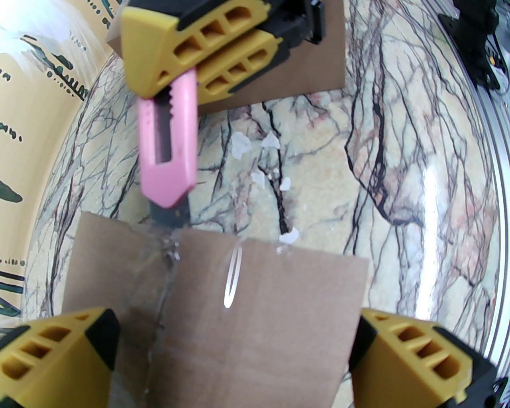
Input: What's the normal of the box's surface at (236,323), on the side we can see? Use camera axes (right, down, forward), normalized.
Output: (-0.19, -0.32, -0.93)
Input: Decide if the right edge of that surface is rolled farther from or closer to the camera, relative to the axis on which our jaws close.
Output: Closer to the camera.
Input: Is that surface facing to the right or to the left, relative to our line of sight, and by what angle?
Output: 15 degrees to the left.
